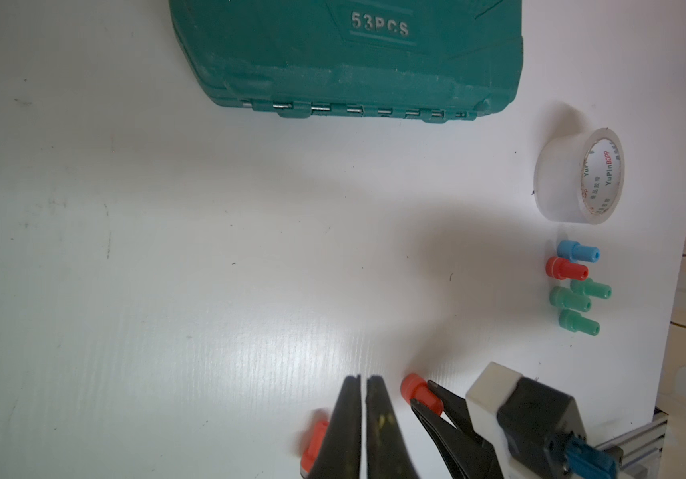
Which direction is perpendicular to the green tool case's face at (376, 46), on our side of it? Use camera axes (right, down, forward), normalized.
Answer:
x=0.33, y=0.10, z=-0.94
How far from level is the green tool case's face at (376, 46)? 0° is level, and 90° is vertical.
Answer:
1 deg
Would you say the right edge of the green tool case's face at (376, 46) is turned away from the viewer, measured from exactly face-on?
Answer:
yes
